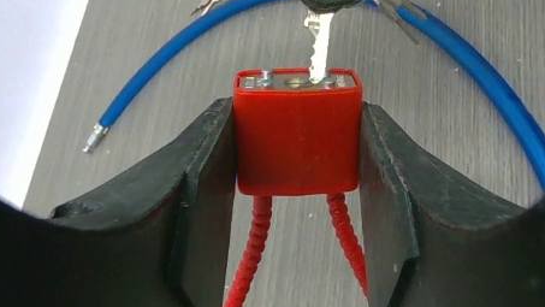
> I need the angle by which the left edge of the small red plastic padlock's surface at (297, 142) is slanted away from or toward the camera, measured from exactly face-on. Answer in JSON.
{"direction": "none", "degrees": 0}
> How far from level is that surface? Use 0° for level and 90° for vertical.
55°
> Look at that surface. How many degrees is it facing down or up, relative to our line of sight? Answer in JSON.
{"direction": "down", "degrees": 24}
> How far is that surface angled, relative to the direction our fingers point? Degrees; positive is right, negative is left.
1
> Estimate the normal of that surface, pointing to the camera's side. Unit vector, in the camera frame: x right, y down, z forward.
x=-0.04, y=0.42, z=-0.91
